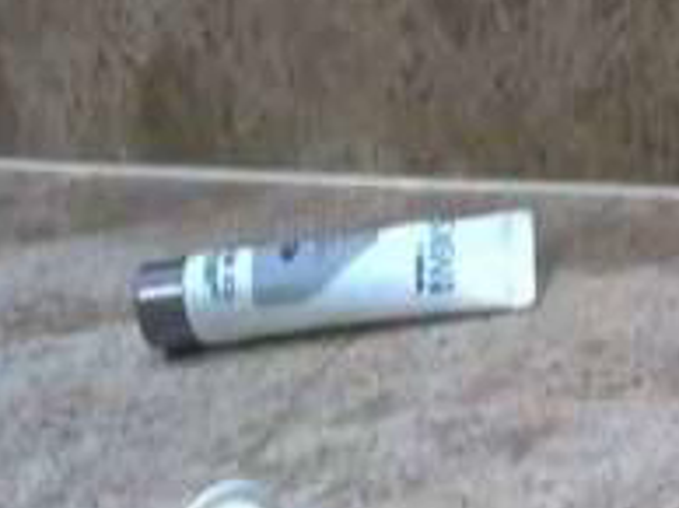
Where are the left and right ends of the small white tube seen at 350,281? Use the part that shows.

136,307 and 537,258

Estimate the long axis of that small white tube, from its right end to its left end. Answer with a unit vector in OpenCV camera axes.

(-0.97, 0.12, 0.20)

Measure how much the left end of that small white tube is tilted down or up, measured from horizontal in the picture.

down by 7 degrees

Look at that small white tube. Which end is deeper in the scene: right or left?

left

